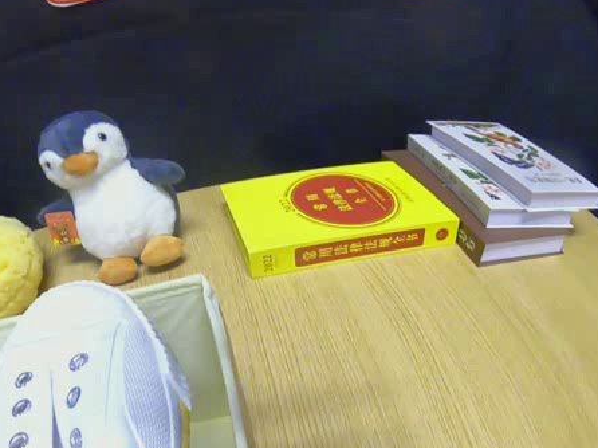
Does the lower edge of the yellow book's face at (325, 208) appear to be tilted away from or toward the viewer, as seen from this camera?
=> Toward the viewer
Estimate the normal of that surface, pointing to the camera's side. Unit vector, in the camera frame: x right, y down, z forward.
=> [-0.04, -0.83, -0.55]
